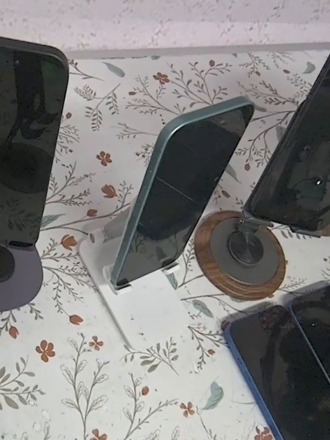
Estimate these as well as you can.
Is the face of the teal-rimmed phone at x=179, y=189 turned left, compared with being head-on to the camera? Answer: no
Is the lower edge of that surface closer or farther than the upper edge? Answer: farther
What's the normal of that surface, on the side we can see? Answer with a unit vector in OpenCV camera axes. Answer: (0.58, 0.68, -0.44)
